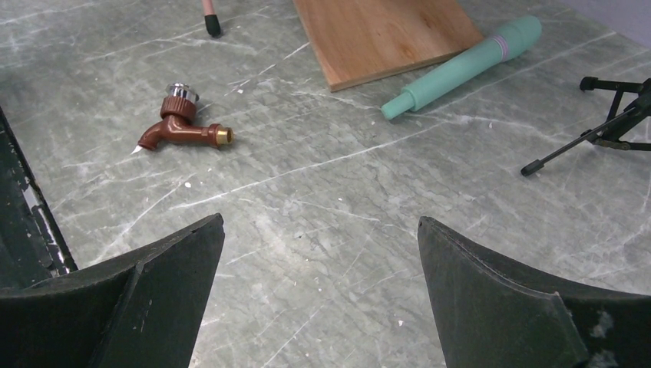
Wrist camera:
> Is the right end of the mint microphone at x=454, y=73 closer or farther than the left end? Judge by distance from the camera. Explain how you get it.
Ends: right x=540, y=23; left x=384, y=114
Axis, left to right (right, down, forward): x=0.85, y=-0.51, z=0.13
Result: Farther
